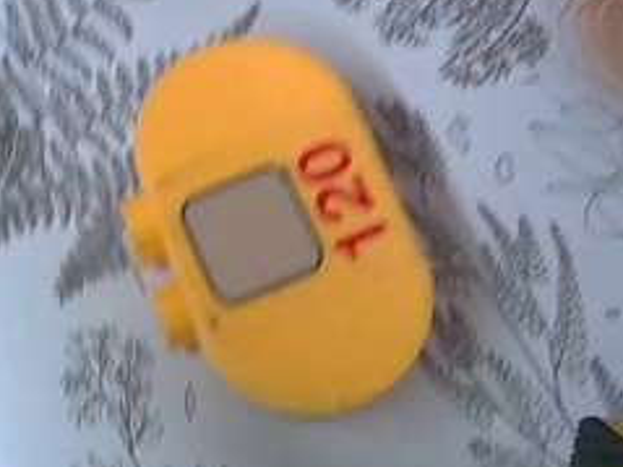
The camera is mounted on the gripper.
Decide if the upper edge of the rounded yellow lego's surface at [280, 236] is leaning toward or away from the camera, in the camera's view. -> away
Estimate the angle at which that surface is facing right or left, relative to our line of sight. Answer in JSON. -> {"direction": "right", "degrees": 5}
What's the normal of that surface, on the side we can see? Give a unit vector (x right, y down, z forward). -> (0.11, -0.20, -0.97)
